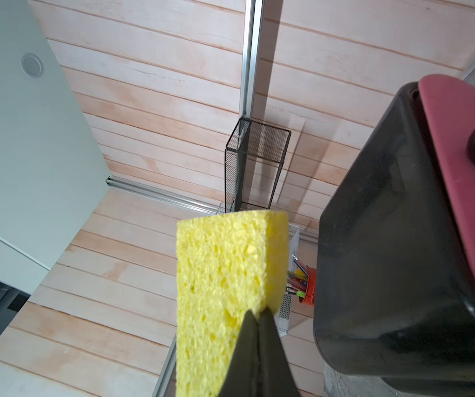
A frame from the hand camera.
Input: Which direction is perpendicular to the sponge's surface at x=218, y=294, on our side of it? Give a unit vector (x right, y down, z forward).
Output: x=-0.74, y=-0.11, z=-0.66
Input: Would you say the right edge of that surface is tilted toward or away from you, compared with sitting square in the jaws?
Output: Toward me.
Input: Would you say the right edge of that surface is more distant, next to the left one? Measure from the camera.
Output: No.
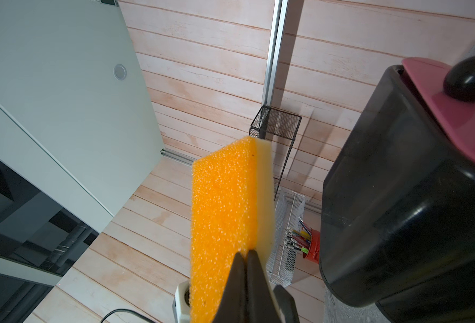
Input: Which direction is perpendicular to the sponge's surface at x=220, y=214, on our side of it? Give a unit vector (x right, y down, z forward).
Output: x=-0.74, y=-0.21, z=-0.64
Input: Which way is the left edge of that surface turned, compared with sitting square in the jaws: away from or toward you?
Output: Away from me.
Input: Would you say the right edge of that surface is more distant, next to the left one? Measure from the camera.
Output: No.
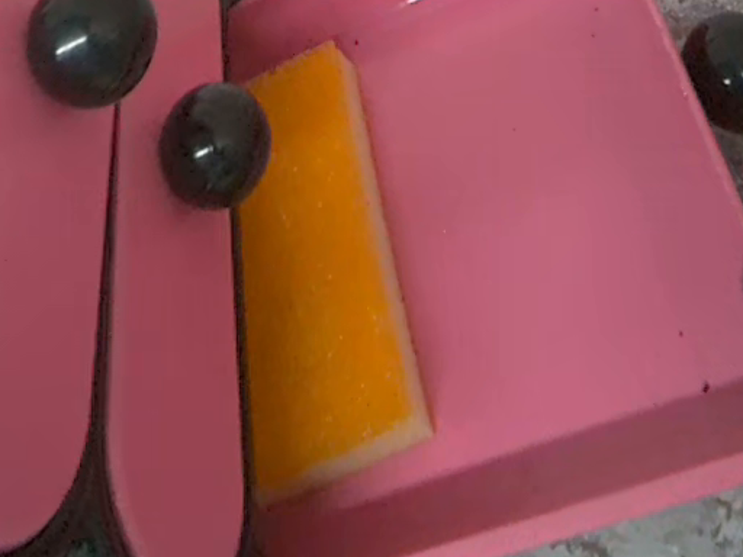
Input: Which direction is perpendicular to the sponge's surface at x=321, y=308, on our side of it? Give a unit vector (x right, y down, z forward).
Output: x=-0.46, y=-0.30, z=-0.83
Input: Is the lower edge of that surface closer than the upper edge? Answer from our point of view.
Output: Yes.
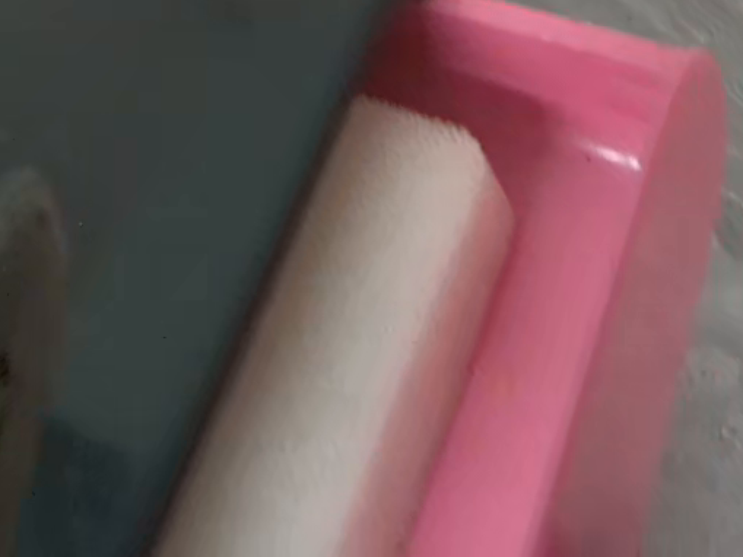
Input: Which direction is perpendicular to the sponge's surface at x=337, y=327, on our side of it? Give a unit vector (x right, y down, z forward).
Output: x=-0.04, y=-0.26, z=-0.97
